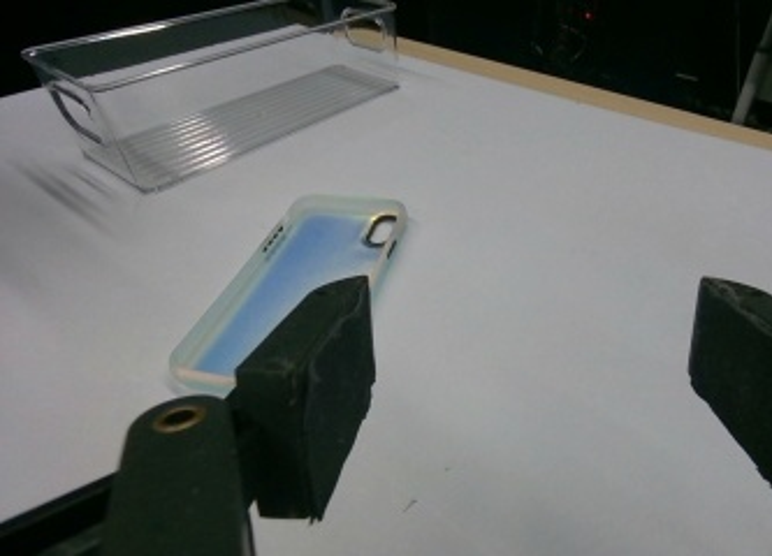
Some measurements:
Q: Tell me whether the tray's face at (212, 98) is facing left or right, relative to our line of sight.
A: right
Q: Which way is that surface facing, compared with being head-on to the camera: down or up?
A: down
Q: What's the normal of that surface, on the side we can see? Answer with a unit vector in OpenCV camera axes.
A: (0.73, 0.58, -0.37)
